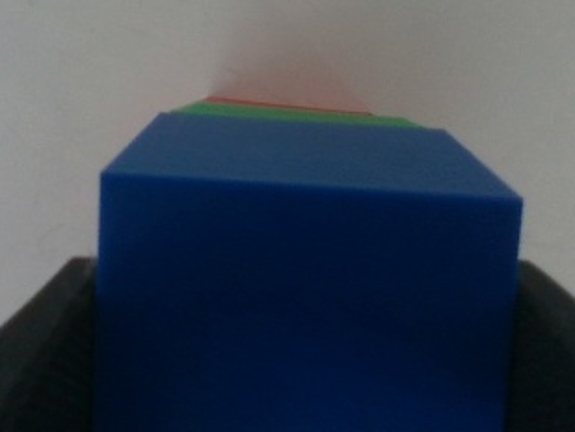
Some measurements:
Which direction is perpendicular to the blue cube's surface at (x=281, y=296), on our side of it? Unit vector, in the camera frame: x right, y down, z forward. (0.03, 0.18, -0.98)
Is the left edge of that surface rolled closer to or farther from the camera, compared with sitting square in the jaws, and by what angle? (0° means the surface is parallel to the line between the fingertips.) 1° farther.
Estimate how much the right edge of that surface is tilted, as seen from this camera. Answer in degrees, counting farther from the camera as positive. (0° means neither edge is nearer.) 2
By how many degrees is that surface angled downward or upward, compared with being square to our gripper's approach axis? 18° up.
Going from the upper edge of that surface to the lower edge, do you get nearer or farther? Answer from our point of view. Farther.
